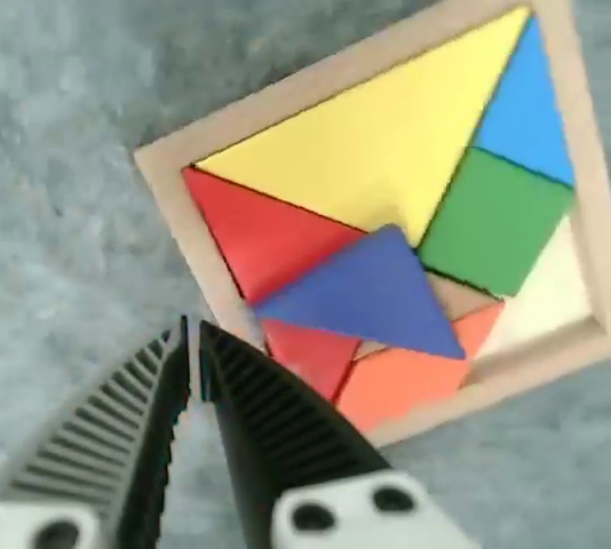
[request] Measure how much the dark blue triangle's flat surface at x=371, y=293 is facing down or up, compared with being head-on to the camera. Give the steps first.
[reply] Normal (right, down, forward): [0.10, 0.31, -0.95]
Result: Down by 20°
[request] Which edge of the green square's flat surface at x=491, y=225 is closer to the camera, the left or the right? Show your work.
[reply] Normal (right, down, forward): [0.10, 0.31, -0.94]
Result: The left edge
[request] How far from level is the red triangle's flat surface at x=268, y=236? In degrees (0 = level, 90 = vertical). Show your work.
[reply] Normal (right, down, forward): [0.11, 0.32, -0.94]
Up: [0.08, 0.32, -0.94]
Result: 2°
